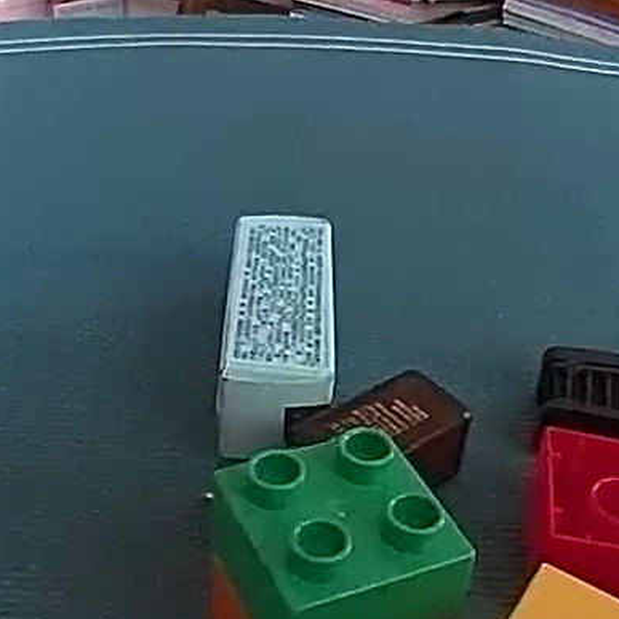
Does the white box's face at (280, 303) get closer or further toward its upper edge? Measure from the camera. Further
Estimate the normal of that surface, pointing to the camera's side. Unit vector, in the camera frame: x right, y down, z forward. [0.10, -0.81, -0.57]
